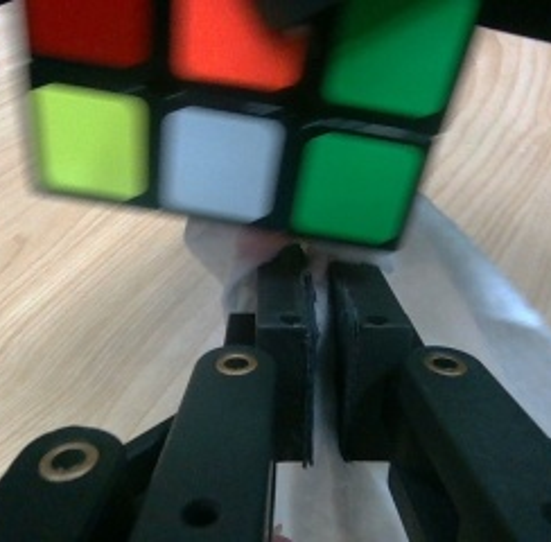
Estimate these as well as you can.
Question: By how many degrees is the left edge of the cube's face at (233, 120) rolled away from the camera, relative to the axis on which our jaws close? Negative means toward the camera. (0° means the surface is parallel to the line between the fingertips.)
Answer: 4

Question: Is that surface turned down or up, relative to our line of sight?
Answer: down

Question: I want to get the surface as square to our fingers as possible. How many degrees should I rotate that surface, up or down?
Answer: turn it 14 deg up

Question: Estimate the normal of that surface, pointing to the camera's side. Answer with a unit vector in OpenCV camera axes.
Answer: [-0.05, 0.54, -0.84]

